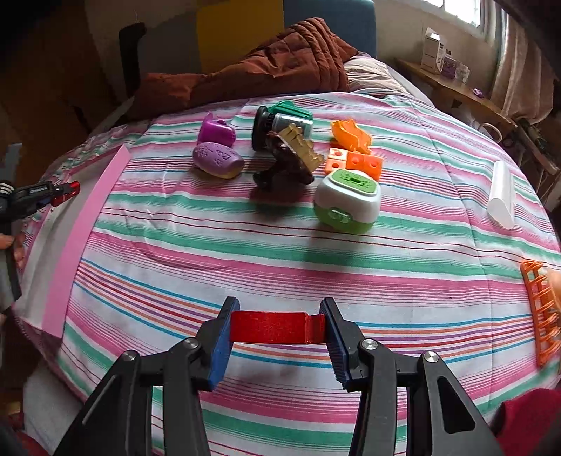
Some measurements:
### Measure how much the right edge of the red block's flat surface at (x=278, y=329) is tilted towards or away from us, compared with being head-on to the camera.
4 degrees towards

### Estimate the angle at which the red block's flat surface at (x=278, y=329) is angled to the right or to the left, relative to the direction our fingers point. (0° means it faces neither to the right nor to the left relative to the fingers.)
5 degrees left

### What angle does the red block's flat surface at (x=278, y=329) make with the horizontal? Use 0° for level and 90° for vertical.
12 degrees

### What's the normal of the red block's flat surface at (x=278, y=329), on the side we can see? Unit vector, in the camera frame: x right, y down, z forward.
[-0.07, -0.41, -0.91]

